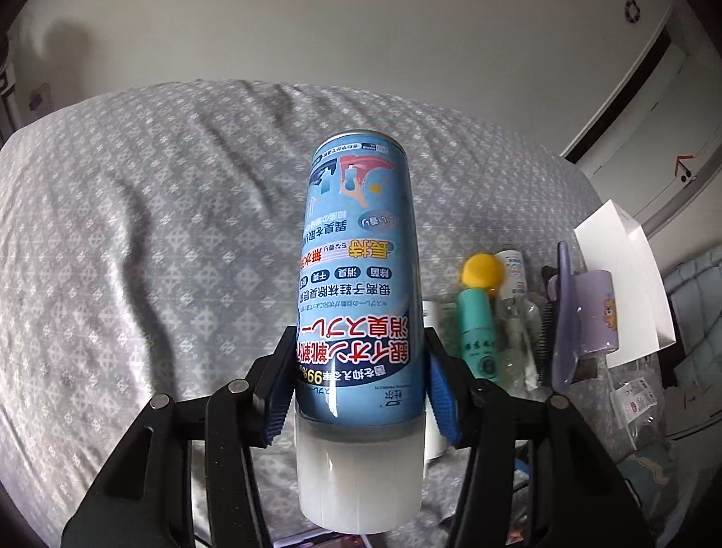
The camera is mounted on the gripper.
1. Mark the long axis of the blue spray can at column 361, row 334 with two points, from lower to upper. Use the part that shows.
column 359, row 533 and column 360, row 130
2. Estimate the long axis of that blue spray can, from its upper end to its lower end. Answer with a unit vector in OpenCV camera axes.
[0.00, 0.97, -0.26]
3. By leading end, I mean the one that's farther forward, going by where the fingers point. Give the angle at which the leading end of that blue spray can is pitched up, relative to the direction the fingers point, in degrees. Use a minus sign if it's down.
57
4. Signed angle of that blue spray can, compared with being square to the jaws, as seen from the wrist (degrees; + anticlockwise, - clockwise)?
0
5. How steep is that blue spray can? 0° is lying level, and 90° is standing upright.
8 degrees.
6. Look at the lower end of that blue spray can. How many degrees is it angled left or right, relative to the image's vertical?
0 degrees.
